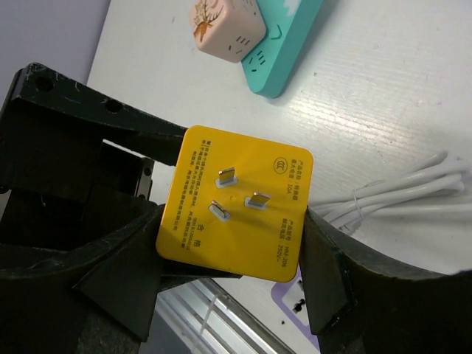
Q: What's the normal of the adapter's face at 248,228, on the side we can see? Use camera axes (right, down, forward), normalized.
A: x=0.04, y=-0.25, z=-0.97
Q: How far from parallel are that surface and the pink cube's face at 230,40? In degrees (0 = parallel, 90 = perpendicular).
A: 84°.
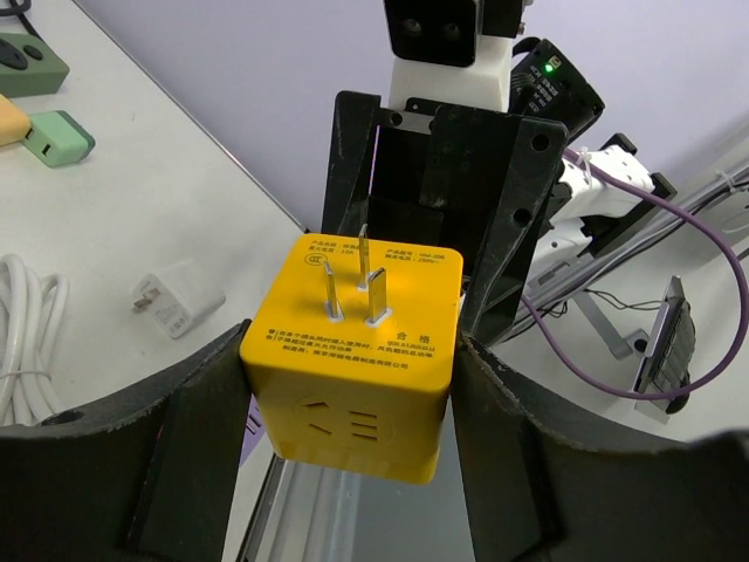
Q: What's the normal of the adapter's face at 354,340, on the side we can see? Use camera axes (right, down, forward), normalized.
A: x=-0.02, y=-0.75, z=-0.66
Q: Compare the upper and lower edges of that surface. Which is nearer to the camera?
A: Lower.
